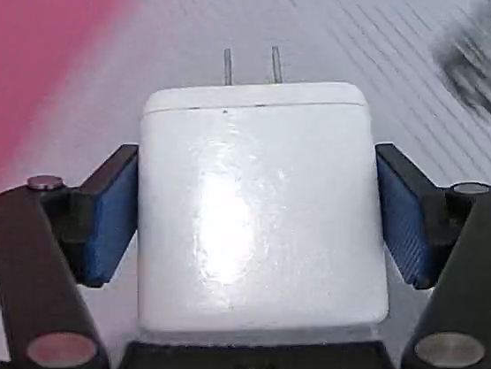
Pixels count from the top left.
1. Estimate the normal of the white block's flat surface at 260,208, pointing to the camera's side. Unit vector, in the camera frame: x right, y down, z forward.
x=-0.04, y=-0.20, z=-0.98
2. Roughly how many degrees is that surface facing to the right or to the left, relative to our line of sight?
To the left by 1°
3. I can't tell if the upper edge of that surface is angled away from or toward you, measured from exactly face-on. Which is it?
Away from me
